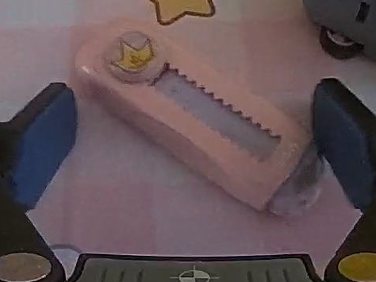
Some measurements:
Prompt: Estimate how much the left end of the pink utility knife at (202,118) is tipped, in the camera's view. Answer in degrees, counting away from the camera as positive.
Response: 16

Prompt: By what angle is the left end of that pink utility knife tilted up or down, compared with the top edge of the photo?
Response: up by 35°

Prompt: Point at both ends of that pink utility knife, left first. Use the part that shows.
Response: (90,35) and (317,196)

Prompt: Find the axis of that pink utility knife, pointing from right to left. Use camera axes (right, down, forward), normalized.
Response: x=-0.77, y=-0.58, z=0.26

